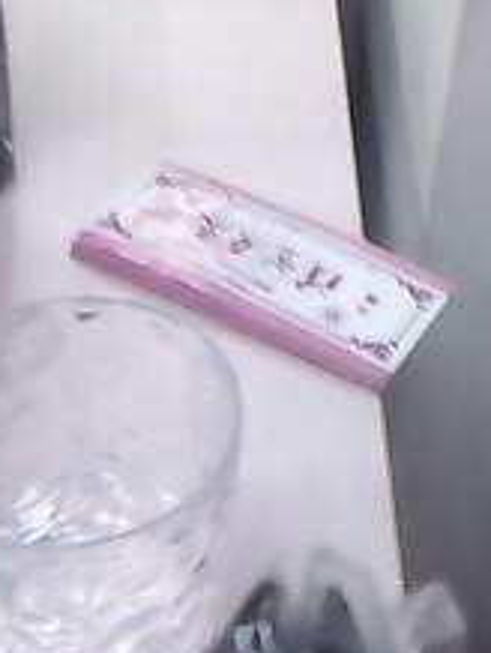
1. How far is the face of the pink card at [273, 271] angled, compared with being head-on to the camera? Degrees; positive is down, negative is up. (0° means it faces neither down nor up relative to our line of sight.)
-45
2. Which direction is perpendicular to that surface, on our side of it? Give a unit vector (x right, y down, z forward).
(0.06, -0.68, -0.73)
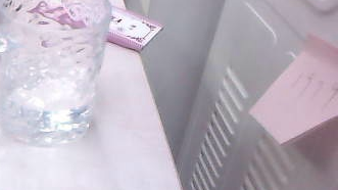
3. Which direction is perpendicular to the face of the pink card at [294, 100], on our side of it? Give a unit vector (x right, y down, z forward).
(-0.71, -0.41, -0.57)
